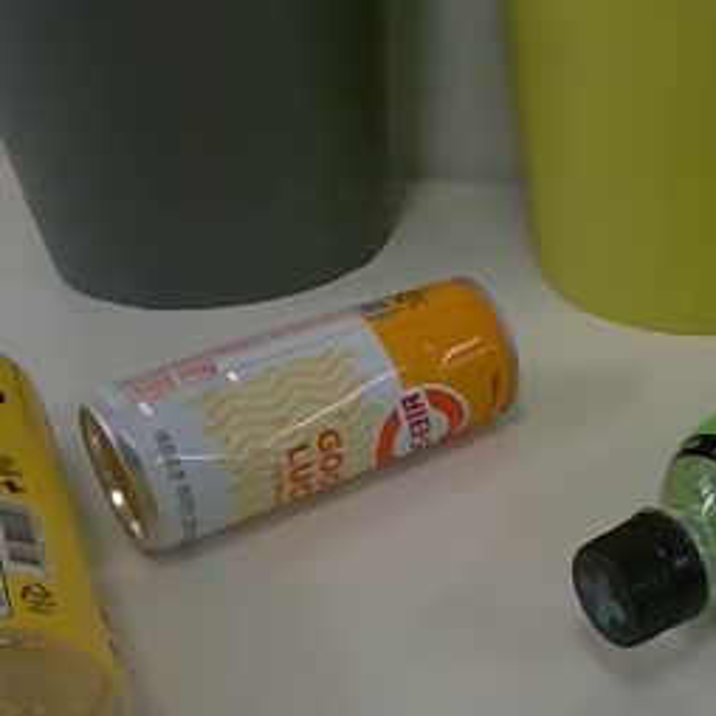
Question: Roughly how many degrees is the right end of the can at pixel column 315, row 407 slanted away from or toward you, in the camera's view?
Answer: 20 deg away from me

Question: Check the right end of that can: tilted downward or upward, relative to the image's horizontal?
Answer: upward

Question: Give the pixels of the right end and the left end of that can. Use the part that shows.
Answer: column 507, row 330 and column 105, row 492

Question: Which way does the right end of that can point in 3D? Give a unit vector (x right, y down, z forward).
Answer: x=0.86, y=-0.35, z=0.38

